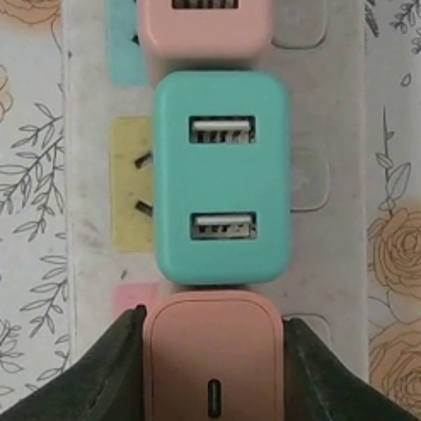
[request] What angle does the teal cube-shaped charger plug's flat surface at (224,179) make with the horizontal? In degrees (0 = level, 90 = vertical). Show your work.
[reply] Normal (right, down, forward): (0.07, -0.02, -1.00)
Up: (0.06, -0.01, -1.00)
Result: 1°
